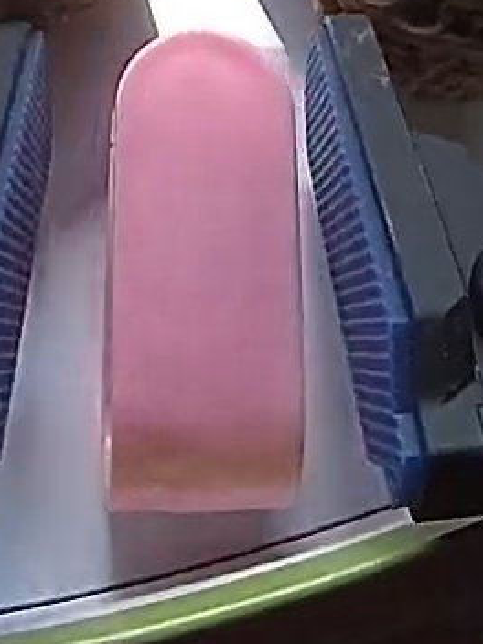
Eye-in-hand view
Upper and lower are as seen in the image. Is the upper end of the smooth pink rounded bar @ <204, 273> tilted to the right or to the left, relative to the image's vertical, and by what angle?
1° to the left.
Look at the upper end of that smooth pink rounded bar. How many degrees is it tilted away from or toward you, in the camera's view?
7° away from me.
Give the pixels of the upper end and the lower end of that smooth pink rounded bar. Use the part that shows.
<198, 33> and <209, 511>
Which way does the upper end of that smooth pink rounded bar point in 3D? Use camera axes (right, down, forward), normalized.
(-0.03, -1.00, 0.07)
